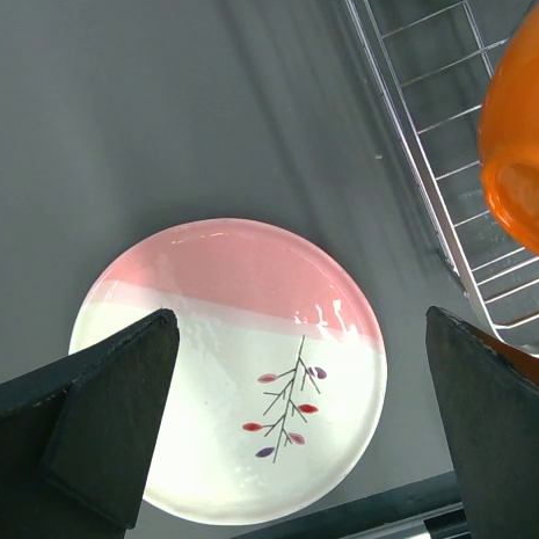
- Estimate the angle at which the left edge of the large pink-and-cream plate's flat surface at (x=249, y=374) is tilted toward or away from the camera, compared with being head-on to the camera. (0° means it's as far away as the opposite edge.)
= 6° away from the camera.
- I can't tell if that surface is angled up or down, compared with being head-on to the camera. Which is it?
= Down.
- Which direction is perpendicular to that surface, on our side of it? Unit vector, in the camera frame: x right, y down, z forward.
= [-0.06, 0.13, -0.99]
